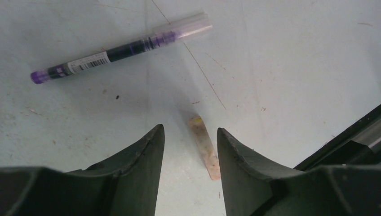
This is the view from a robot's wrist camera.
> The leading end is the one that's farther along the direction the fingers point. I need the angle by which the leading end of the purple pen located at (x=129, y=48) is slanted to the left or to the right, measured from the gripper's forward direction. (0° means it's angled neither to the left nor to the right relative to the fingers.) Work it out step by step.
Ends: right (x=210, y=18); left (x=34, y=83)
Axis, left to right (right, down, forward): [0.92, -0.38, 0.09]
Fingers: [0.00, -0.77, 0.64]
Result: right by 69 degrees
